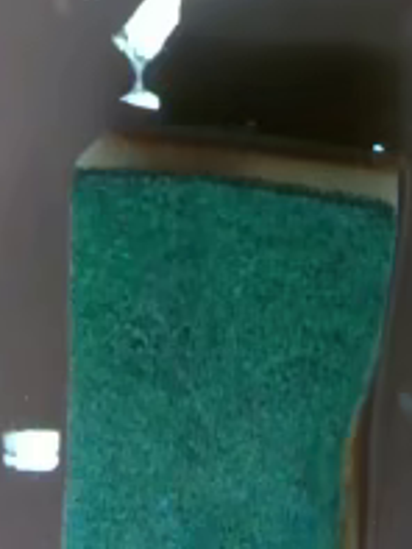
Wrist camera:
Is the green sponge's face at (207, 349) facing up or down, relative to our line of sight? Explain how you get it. Normal (right, down, forward): (-0.13, 0.38, -0.91)
Result: Down
